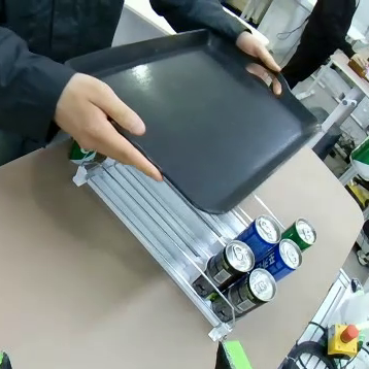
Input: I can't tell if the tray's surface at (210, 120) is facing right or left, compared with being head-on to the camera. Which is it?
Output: right
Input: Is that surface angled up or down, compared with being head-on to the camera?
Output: up
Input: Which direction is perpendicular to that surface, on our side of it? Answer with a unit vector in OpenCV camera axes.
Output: x=0.38, y=-0.58, z=-0.72
